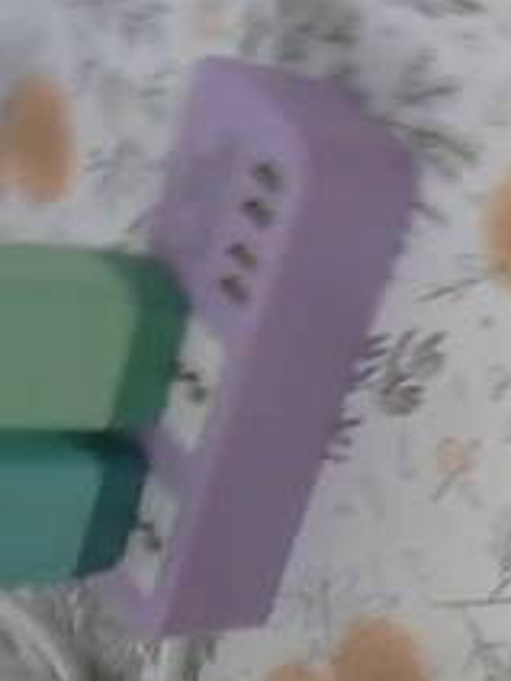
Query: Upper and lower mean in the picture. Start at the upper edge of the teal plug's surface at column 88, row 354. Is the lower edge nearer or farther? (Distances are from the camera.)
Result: farther
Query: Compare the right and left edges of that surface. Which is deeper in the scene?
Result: the right edge
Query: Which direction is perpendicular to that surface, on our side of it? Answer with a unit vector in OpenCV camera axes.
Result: x=0.45, y=0.49, z=-0.75
